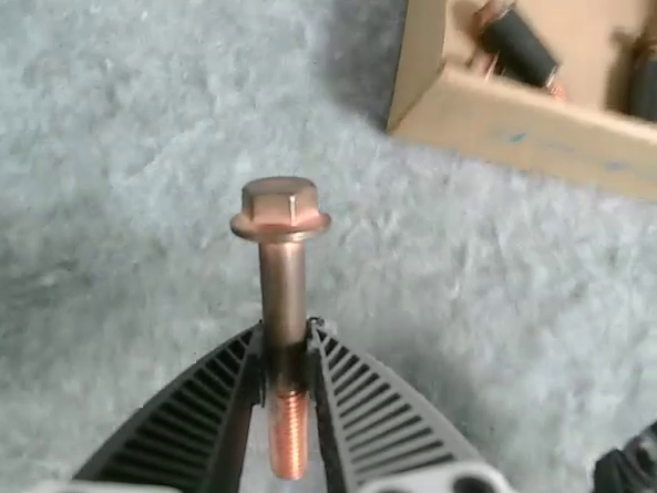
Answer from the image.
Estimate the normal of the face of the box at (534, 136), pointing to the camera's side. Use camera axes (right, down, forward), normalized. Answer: [-0.19, 0.96, -0.22]
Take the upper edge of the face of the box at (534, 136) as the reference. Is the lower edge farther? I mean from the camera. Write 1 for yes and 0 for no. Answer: 1
